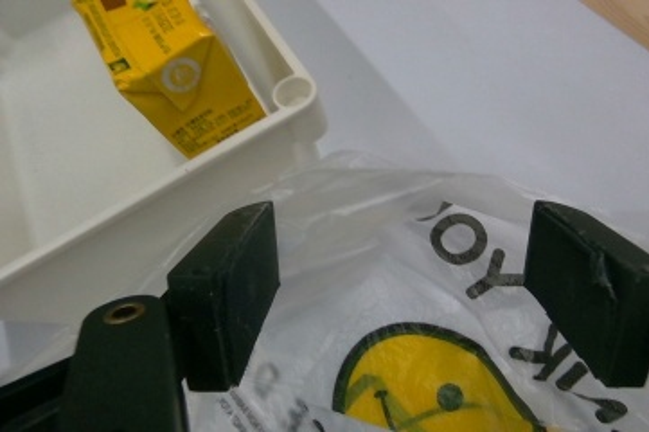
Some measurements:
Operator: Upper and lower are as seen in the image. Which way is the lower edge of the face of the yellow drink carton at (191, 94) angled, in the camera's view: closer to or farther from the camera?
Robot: Farther.
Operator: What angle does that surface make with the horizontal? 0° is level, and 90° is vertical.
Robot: 88 degrees.
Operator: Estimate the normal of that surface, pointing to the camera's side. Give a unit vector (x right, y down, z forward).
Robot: [0.49, 0.72, -0.50]
